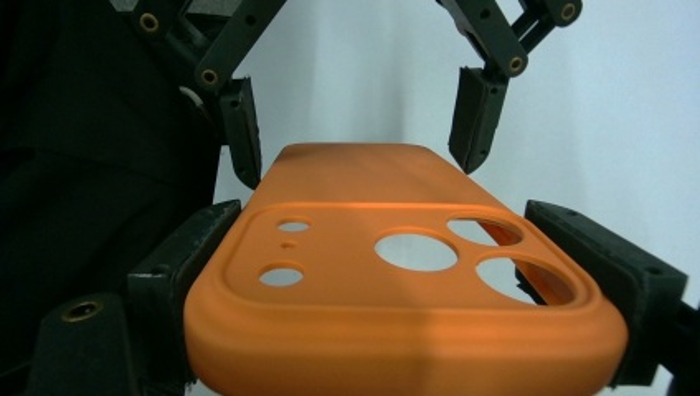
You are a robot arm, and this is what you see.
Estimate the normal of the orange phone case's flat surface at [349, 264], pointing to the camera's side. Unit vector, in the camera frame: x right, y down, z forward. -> x=0.04, y=-0.90, z=-0.44
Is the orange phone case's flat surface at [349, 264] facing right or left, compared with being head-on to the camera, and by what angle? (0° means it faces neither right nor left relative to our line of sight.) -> 3 deg right
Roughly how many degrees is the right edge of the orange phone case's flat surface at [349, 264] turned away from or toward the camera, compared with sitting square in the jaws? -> 2 deg away
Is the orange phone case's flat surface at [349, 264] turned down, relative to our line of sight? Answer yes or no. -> No
